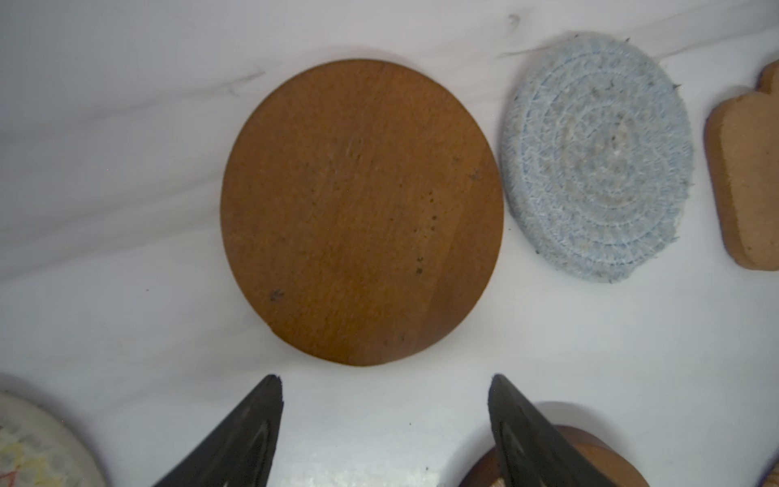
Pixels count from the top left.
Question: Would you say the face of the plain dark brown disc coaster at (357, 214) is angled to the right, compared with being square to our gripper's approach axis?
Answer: yes

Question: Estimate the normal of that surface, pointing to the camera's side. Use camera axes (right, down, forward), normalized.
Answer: [0.19, 0.04, -0.98]

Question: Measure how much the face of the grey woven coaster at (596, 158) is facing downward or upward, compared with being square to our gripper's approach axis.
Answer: upward by 27 deg

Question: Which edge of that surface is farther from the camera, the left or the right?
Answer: the right edge

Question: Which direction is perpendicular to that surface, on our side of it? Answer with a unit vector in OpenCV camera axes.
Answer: [0.19, 0.02, -0.98]

